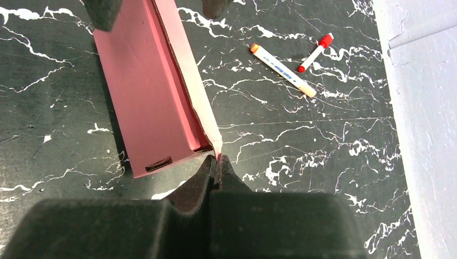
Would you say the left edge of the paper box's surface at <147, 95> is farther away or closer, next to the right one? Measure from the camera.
farther away

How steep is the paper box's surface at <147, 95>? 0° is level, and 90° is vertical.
76 deg

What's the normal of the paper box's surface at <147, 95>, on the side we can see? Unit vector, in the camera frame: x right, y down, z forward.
(-0.65, 0.14, -0.75)

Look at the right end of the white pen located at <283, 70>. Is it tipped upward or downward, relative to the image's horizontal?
down

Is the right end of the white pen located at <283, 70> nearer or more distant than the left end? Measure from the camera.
more distant

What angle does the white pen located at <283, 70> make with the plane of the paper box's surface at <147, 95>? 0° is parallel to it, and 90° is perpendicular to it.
52 deg

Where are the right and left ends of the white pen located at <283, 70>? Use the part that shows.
<314, 95> and <251, 45>

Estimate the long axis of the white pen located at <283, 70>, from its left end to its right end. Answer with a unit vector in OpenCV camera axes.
(0.79, 0.42, 0.45)

